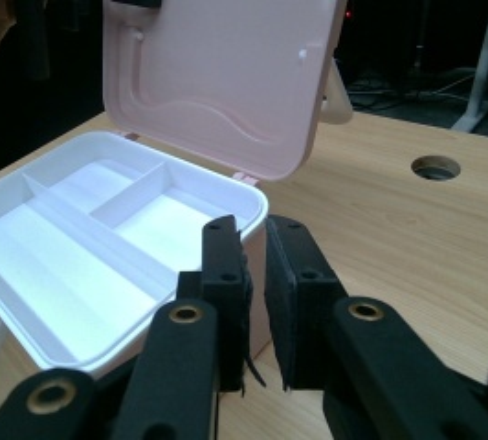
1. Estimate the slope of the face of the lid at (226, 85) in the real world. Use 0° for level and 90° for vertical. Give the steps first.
Normal (right, down, forward): (-0.58, 0.29, -0.76)
Up: (-0.14, -0.74, -0.65)
Result: 69°
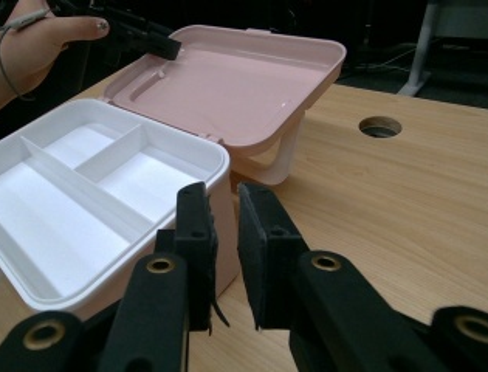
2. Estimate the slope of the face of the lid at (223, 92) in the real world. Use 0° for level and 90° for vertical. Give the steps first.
Normal (right, down, forward): (-0.12, -0.66, -0.75)
Up: (-0.10, -0.73, -0.68)
Result: 6°
